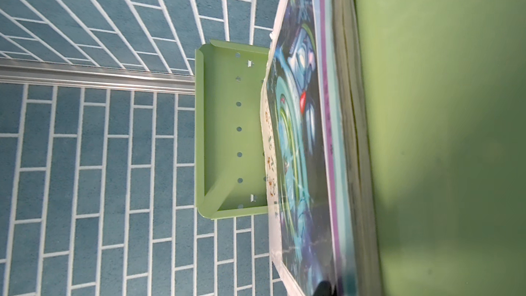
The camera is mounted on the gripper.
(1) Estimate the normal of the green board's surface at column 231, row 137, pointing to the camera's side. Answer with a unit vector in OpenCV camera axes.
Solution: x=0.18, y=-0.10, z=-0.98
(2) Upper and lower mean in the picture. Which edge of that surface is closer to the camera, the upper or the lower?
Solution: lower
